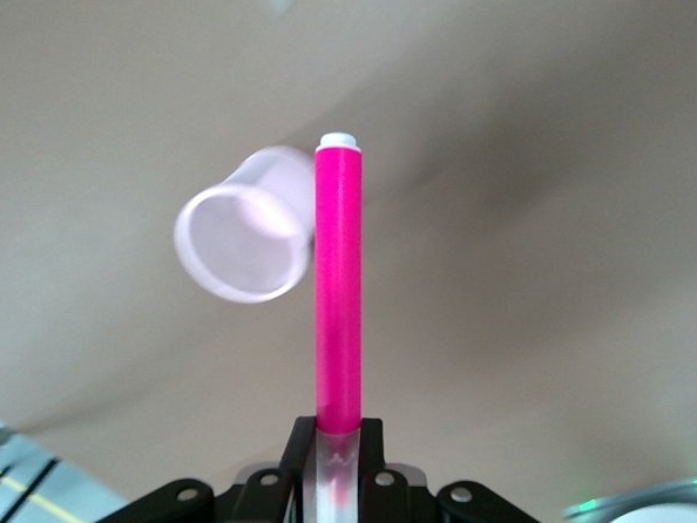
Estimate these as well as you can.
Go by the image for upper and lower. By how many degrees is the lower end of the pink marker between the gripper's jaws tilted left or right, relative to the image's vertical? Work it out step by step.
Ends: lower (x=339, y=434); upper (x=337, y=133)
Result: Right by 1°.
